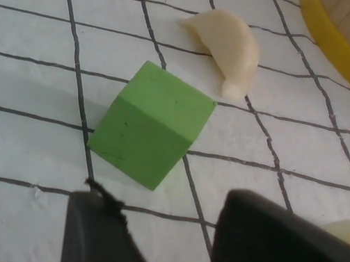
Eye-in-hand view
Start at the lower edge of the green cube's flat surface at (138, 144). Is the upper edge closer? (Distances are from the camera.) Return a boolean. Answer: true
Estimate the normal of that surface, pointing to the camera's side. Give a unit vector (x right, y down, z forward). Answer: (-0.32, 0.50, -0.80)
